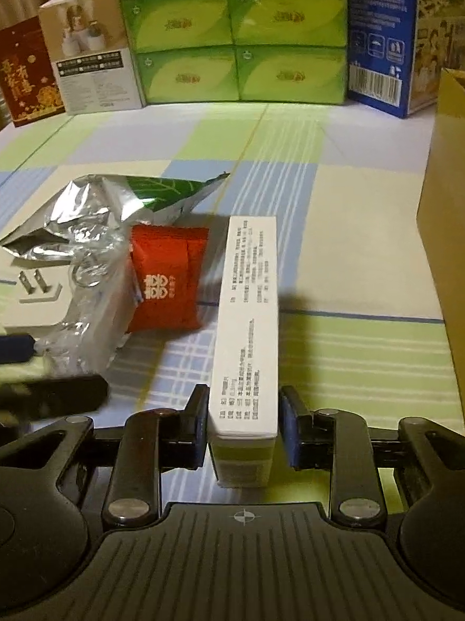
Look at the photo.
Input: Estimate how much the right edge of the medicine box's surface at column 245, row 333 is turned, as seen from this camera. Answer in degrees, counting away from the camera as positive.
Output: -2
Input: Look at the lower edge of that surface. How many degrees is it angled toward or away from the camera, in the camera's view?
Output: Toward by 37 deg
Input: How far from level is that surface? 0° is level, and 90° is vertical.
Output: 4 deg
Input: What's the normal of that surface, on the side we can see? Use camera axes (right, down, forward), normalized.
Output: (-0.05, -0.64, -0.76)
